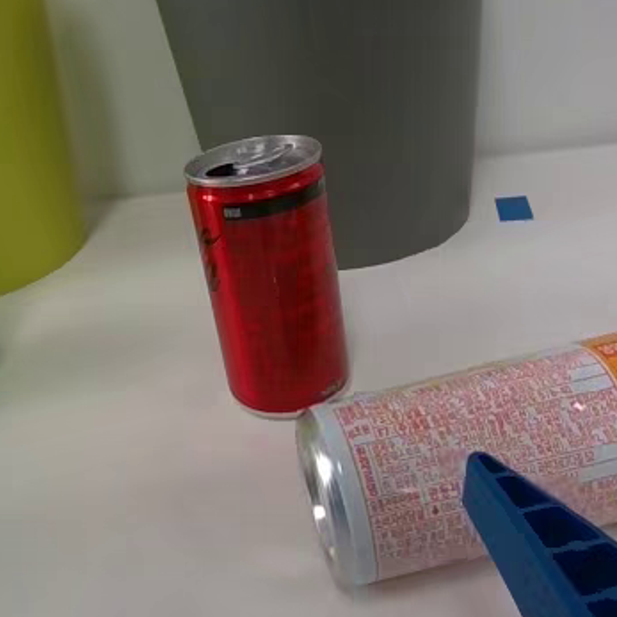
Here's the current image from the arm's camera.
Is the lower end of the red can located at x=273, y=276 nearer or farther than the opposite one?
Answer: Farther.
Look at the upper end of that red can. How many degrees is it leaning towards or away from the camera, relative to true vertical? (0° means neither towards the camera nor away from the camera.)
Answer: 1 degree away from the camera.
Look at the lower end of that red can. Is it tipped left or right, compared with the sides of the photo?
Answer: Right.
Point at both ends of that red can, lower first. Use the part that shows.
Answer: x=296, y=414 and x=249, y=138
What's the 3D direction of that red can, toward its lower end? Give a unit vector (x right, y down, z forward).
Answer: (0.13, 0.87, 0.47)
